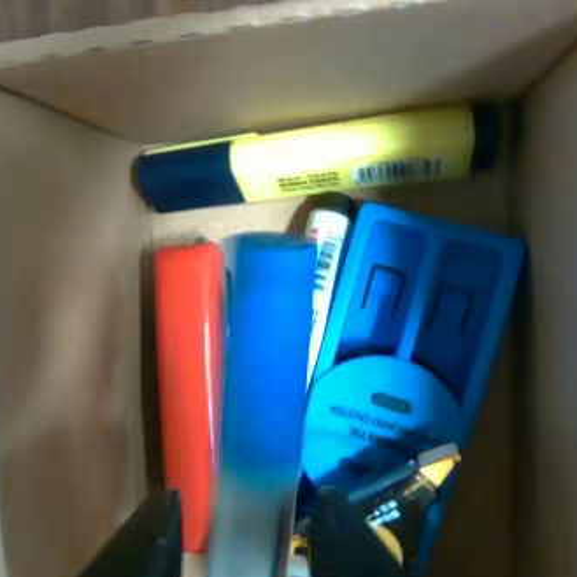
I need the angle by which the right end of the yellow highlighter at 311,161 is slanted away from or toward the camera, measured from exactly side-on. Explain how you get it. Ends: right 501,136; left 138,185
Axis, left to right (right, down, forward): x=0.98, y=-0.08, z=-0.16
Result: toward by 6 degrees
